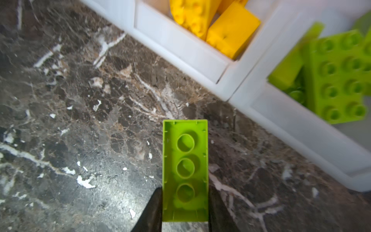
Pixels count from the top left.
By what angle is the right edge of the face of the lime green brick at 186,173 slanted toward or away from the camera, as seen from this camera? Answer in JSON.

{"direction": "away", "degrees": 1}

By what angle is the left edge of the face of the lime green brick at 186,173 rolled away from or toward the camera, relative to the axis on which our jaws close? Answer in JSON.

{"direction": "away", "degrees": 1}

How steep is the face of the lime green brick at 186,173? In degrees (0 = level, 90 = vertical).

1°

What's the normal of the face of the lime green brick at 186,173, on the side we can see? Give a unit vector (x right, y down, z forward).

x=0.01, y=-0.18, z=-0.98

